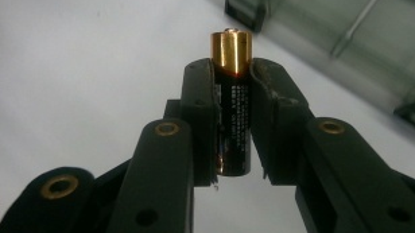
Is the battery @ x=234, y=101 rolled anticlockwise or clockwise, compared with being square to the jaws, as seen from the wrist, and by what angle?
Anticlockwise by 2°.
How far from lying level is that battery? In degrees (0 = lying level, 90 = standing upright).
15°.
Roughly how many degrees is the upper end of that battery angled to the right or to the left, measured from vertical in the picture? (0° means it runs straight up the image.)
To the left by 1°.
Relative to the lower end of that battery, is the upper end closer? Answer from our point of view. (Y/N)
Y
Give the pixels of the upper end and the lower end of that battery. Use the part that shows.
x=233, y=28 and x=235, y=176
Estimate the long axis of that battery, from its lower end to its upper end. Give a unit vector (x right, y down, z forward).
(-0.02, -0.98, -0.21)
